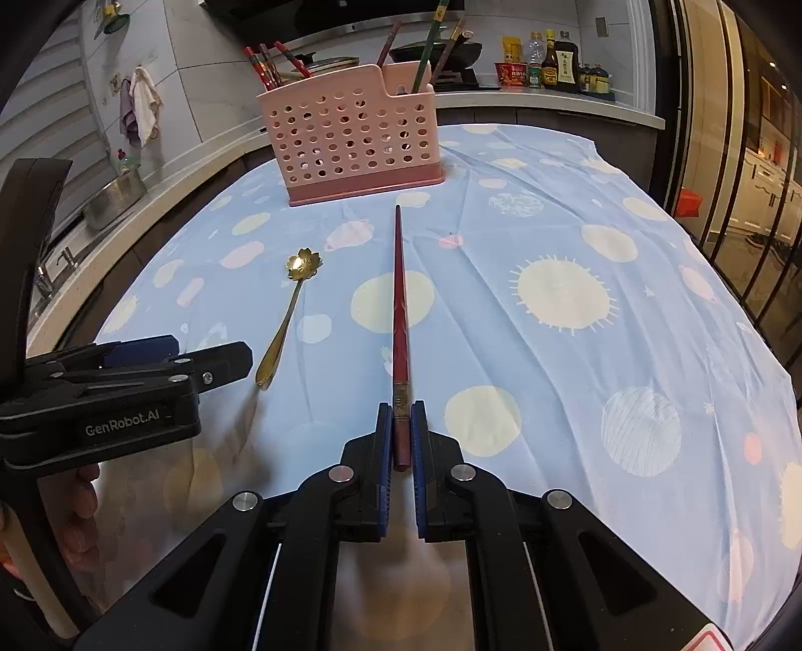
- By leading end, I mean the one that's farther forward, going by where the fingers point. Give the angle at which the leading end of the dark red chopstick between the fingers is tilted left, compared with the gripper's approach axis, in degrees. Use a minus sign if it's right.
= 2
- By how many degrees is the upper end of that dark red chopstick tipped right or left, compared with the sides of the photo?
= 1° left
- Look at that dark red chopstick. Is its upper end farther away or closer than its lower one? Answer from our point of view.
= Farther away
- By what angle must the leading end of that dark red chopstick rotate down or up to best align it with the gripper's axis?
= Turn it 31° down
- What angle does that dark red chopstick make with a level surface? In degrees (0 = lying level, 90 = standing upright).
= 2°
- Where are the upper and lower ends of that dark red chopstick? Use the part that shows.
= (397, 205) and (403, 471)
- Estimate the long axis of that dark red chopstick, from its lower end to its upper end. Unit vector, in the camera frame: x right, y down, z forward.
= [-0.02, -0.70, 0.72]
